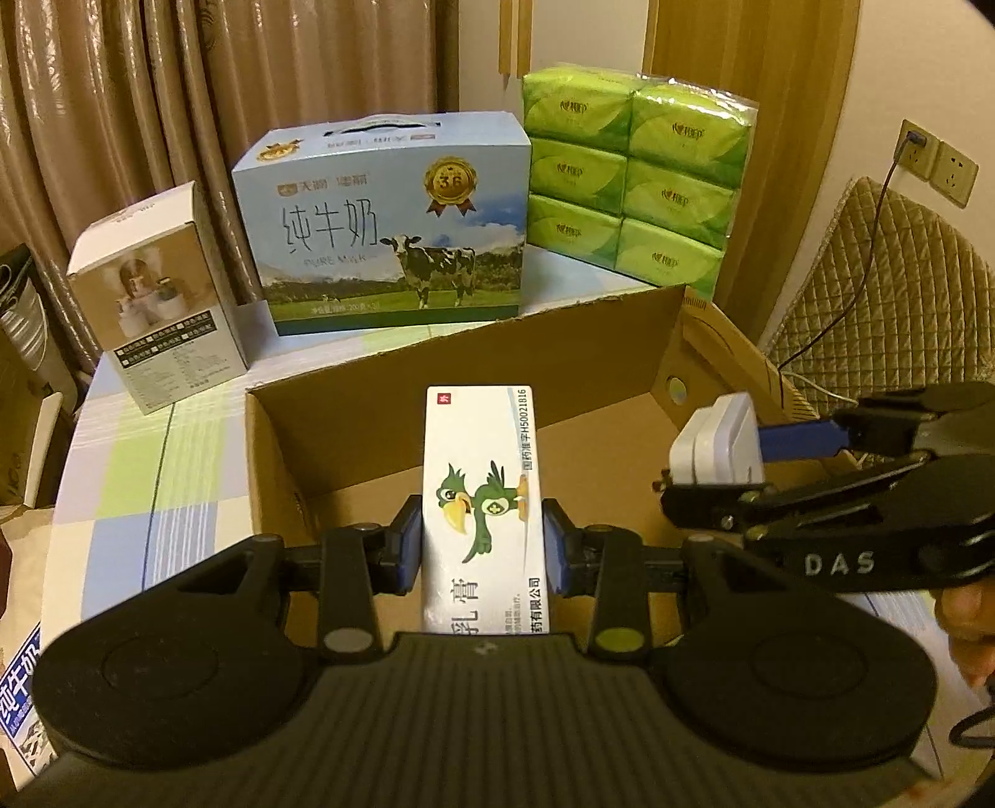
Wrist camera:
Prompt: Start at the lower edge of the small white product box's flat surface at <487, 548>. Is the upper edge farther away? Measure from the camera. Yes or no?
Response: yes

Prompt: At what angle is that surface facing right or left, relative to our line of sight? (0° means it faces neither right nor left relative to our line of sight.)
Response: 0 degrees

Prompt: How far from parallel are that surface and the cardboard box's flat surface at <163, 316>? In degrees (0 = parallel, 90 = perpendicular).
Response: 83 degrees

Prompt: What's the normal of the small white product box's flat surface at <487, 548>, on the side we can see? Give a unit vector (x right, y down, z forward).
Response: x=0.02, y=-0.53, z=-0.85

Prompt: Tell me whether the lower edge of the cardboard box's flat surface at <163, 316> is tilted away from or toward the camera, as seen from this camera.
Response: away from the camera

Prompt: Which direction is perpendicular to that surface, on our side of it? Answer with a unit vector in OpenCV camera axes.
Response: x=0.52, y=0.66, z=-0.55

